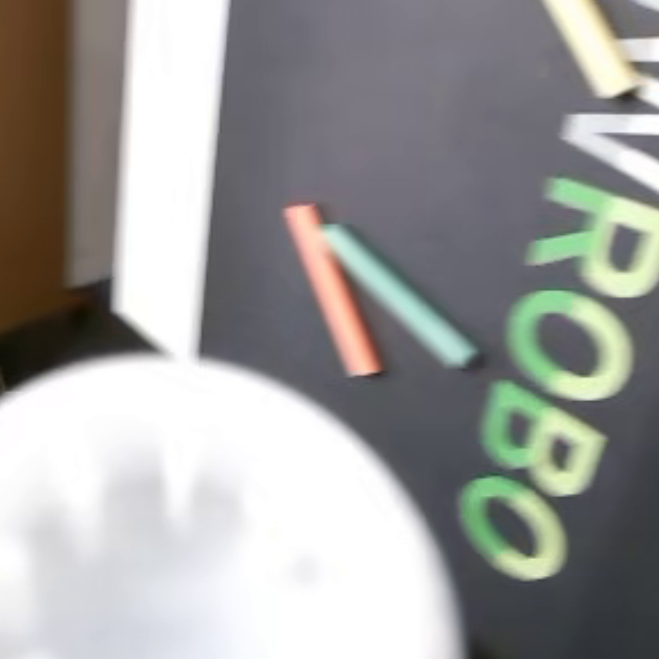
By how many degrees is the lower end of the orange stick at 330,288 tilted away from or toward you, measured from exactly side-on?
2° toward

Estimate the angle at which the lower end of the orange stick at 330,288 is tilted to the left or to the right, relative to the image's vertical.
23° right

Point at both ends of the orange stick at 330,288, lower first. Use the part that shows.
367,375 and 295,205

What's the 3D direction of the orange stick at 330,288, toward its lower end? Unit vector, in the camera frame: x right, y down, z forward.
(0.36, 0.93, 0.00)

